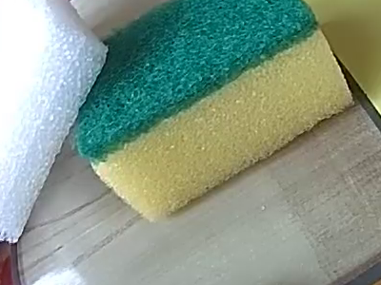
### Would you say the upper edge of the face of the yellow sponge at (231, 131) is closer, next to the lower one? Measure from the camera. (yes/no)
yes

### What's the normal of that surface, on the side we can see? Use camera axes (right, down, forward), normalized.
x=0.24, y=0.62, z=-0.75

